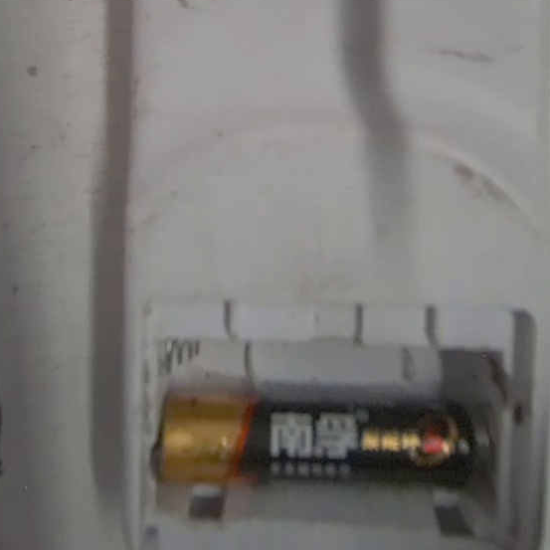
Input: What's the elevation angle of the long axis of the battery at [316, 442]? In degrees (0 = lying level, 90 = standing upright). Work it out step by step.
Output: Ends: left [154, 436]; right [484, 448]
Axis, right to left (right, down, forward): [-1.00, -0.02, -0.01]
Up: [-0.01, 0.39, -0.92]
Result: 1°
